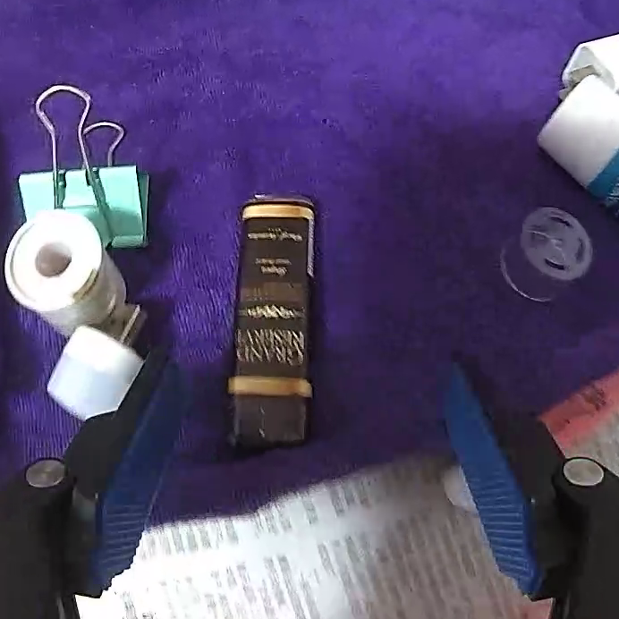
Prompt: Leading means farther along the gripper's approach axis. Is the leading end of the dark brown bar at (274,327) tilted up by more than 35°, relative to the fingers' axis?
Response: yes

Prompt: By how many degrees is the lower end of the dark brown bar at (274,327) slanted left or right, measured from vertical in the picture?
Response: left by 3°

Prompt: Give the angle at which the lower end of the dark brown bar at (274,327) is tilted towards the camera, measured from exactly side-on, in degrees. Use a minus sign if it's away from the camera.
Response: 20

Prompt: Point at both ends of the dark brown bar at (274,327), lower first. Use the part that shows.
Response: (268,457) and (280,196)

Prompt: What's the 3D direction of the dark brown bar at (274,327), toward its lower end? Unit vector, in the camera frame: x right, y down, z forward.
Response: [-0.02, 0.93, -0.35]

